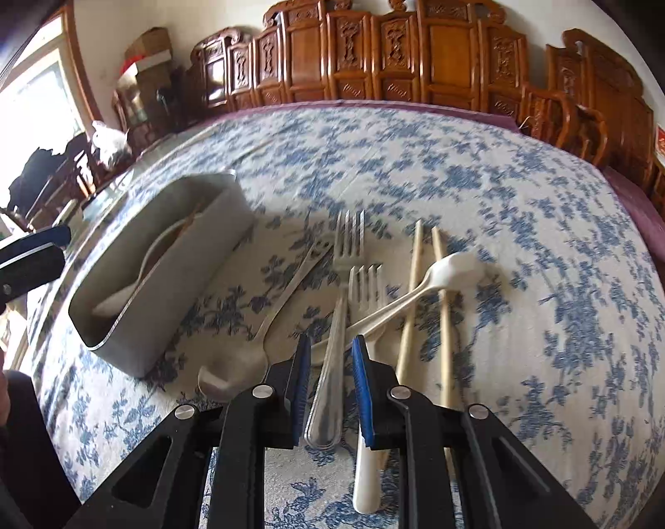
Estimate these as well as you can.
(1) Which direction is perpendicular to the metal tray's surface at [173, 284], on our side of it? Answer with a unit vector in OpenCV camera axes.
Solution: x=0.93, y=0.20, z=-0.32
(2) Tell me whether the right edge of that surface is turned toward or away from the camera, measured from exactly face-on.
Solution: away
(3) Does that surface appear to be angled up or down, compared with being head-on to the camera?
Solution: down
